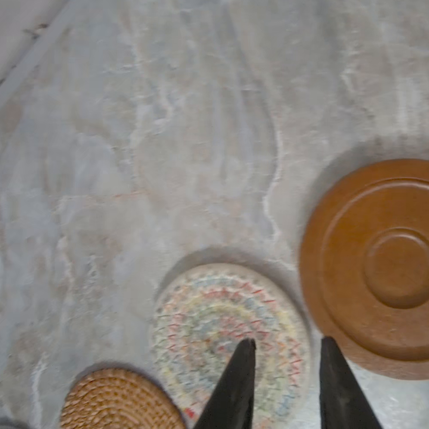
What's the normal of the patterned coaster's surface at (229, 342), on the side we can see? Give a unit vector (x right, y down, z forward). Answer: x=-0.44, y=0.18, z=-0.88
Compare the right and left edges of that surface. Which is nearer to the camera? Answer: the right edge
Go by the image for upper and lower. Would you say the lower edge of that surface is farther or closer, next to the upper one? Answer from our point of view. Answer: farther
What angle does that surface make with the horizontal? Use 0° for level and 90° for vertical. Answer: 1°
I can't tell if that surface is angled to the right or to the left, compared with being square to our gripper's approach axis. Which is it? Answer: to the left
